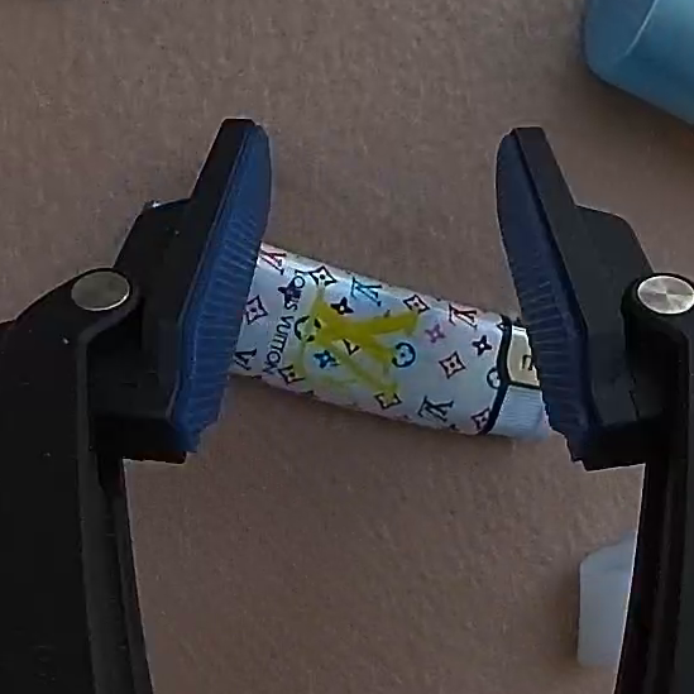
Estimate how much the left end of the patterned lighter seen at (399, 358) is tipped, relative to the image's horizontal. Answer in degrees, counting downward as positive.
-17
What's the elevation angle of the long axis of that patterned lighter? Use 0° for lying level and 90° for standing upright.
1 deg.
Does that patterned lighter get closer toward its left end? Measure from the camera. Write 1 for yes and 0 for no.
1
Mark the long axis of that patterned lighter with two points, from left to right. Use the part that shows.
(239, 302) and (562, 402)
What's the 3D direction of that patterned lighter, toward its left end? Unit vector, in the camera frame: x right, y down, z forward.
x=-0.90, y=-0.31, z=-0.30
